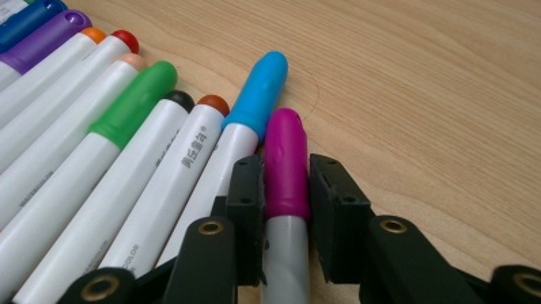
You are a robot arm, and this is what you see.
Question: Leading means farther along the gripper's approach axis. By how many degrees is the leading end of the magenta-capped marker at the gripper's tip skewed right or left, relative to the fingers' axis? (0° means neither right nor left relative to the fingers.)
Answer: 0°

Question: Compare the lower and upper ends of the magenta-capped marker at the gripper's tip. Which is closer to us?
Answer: lower

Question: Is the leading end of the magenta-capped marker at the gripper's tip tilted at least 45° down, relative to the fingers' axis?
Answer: nope

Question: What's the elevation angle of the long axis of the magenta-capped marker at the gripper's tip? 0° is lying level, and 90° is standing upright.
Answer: 5°

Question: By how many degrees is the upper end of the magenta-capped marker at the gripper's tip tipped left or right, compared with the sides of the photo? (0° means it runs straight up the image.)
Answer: 3° left

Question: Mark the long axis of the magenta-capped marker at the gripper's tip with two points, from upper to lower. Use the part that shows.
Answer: column 282, row 109 and column 288, row 219

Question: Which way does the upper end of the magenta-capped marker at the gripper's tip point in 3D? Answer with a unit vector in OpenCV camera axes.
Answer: (-0.01, -0.79, 0.61)

